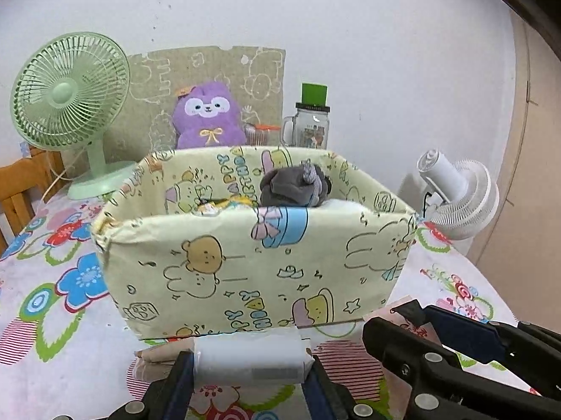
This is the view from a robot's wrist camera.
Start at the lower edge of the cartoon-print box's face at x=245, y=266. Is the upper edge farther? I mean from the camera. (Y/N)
N
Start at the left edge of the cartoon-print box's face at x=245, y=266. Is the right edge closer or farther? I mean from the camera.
Farther
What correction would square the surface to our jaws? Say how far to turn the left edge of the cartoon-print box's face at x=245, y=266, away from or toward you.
Turn it away from me by 8°
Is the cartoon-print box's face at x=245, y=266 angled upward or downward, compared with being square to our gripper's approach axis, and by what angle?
Downward by 30°
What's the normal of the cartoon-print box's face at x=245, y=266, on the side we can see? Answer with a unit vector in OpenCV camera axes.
x=0.24, y=0.46, z=-0.85
